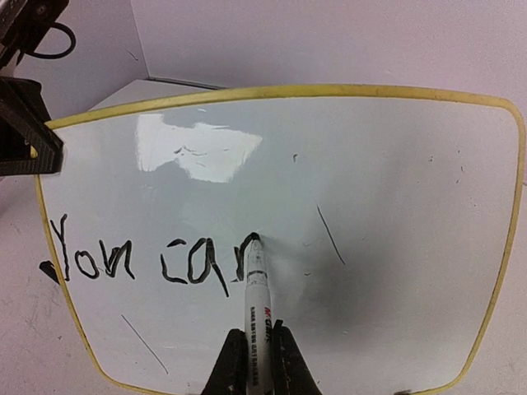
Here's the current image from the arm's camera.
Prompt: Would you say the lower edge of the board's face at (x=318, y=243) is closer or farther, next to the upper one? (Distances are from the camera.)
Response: farther

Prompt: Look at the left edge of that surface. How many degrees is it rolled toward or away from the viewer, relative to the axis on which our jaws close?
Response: away by 6°

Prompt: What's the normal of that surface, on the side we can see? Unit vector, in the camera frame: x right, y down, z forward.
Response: (-0.08, 0.23, -0.97)

